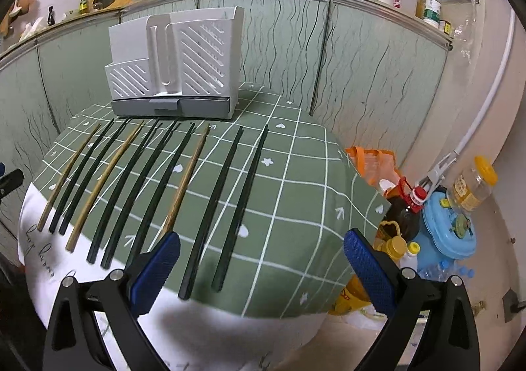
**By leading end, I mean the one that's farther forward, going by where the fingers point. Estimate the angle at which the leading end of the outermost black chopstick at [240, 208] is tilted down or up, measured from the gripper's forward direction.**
29 degrees up

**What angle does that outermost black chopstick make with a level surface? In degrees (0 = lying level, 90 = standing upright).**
0 degrees

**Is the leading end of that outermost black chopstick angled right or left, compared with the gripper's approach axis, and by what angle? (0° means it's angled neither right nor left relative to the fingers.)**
12 degrees right

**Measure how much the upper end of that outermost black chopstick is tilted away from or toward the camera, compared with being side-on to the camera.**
44 degrees away

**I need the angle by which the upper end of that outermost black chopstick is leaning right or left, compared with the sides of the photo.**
17 degrees right

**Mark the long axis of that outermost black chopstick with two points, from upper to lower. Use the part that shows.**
[267, 124] and [215, 291]

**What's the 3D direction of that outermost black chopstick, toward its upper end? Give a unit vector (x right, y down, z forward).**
[0.17, -0.71, 0.68]

